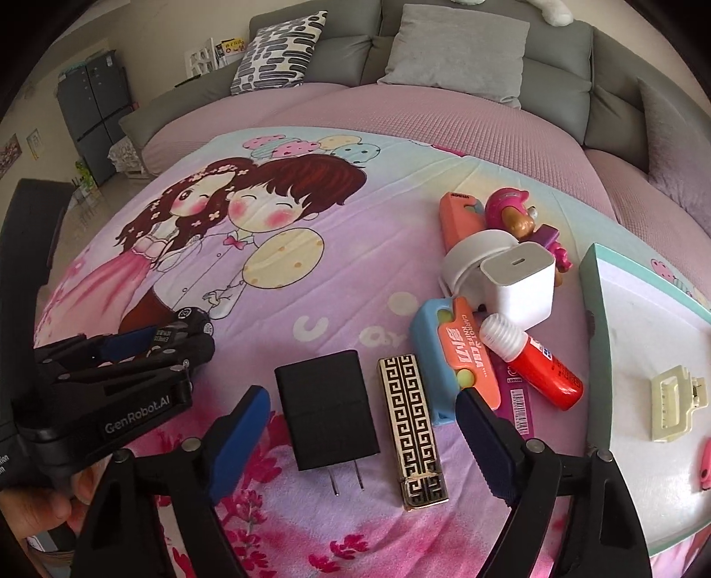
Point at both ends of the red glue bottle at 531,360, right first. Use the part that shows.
576,402 and 484,320
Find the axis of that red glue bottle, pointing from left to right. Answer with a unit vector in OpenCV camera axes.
[0.75, 0.58, -0.33]
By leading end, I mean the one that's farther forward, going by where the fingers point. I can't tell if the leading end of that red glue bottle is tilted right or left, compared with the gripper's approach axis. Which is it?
left
